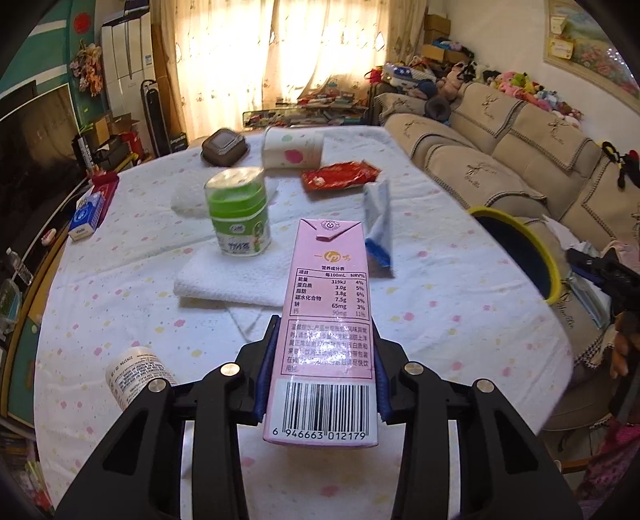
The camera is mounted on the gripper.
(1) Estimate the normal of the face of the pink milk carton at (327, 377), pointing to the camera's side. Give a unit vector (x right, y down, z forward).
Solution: [0.02, -0.76, -0.65]
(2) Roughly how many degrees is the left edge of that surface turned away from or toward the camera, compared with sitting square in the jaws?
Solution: 0°.
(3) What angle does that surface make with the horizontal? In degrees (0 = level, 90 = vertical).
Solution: 8°.
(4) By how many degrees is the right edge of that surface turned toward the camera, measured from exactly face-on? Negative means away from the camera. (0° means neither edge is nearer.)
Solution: -3
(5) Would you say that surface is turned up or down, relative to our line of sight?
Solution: Up.
